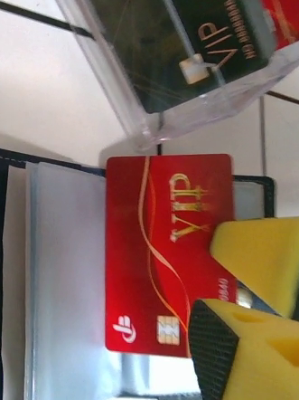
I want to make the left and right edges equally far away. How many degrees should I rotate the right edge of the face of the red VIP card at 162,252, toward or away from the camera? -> Turn it toward the camera by 6°.
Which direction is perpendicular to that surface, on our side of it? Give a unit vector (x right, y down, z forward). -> [0.07, -0.06, -1.00]
